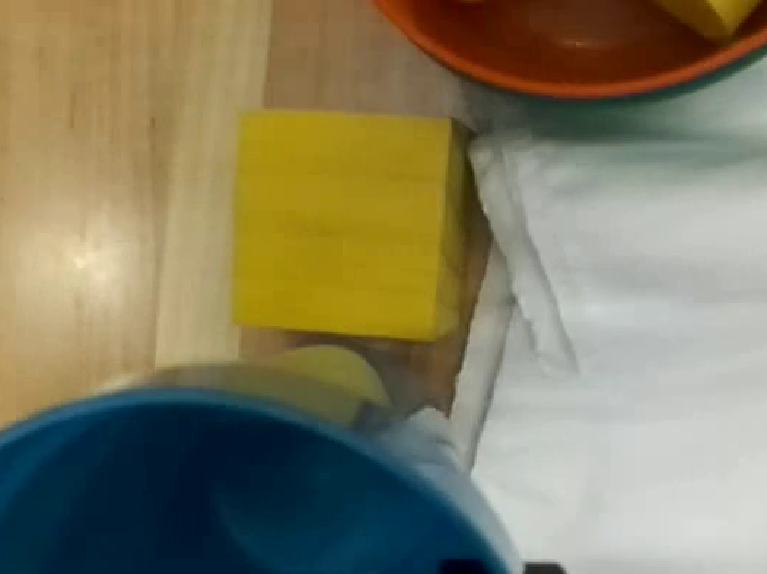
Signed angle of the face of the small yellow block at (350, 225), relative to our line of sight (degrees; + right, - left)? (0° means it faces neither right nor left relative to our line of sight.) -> -14
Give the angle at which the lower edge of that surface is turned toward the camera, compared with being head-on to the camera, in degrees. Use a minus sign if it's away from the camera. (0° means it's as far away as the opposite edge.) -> 6
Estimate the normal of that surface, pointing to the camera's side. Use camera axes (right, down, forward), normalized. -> [-0.21, -0.05, -0.98]
